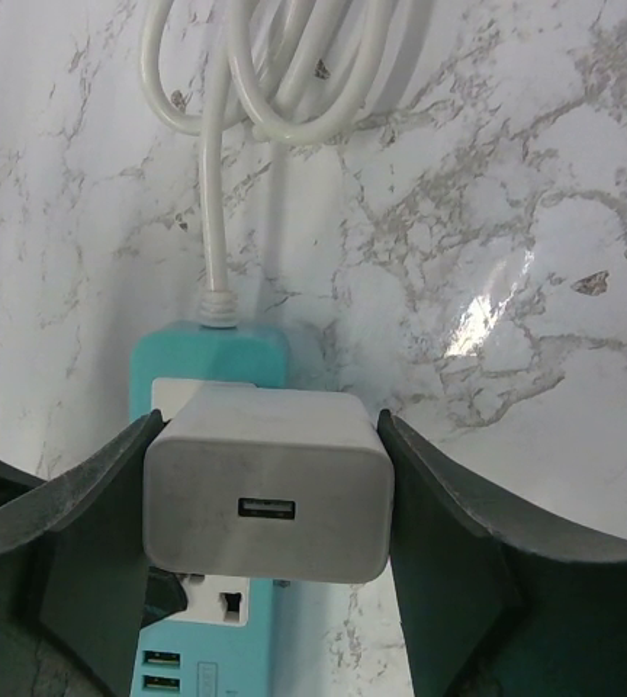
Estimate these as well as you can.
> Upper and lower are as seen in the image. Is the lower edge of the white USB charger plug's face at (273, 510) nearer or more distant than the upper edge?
more distant
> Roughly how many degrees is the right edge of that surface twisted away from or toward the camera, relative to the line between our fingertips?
toward by 4°
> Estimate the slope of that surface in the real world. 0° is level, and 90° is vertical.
32°
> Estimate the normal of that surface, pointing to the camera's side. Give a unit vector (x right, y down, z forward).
[0.00, 0.07, -1.00]
